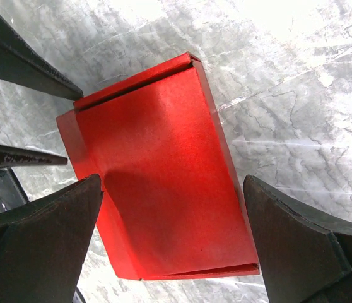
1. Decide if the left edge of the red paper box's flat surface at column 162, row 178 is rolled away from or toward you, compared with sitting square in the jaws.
Away from me.
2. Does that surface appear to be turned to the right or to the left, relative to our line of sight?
To the left.
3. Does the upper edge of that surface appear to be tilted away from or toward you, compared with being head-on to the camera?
Toward me.
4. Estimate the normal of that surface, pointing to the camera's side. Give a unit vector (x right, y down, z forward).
(-0.28, 0.25, -0.93)
